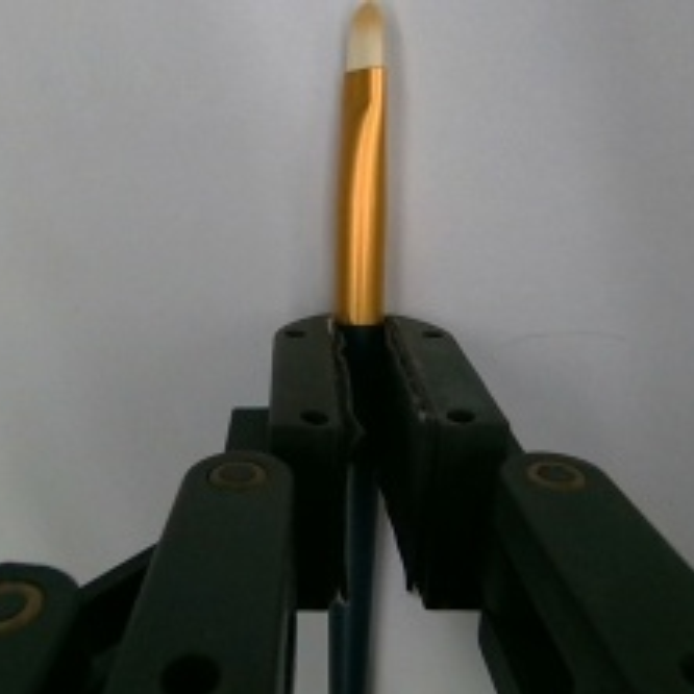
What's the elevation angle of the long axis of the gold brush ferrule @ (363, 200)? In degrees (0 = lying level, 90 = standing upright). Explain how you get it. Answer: Ends: lower (360, 323); upper (365, 67)
Axis, upper to lower (right, down, forward): (-0.01, 0.98, 0.18)
Up: (-0.04, 0.20, -0.98)
Result: 1 degree
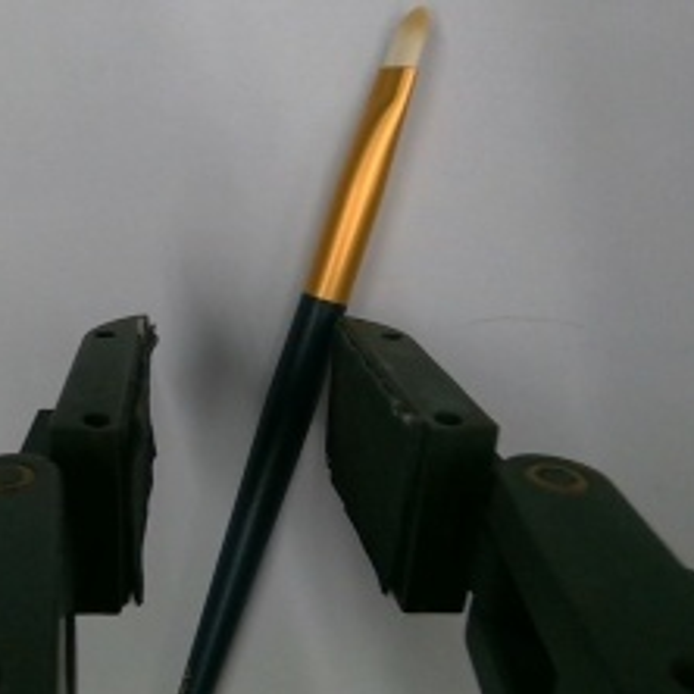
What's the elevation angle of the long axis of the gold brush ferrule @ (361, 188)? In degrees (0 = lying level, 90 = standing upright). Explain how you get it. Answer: Ends: upper (400, 63); lower (325, 300)
Axis, lower to upper (right, down, forward): (0.30, -0.94, -0.13)
Up: (0.03, 0.16, -0.99)
Result: 1 degree
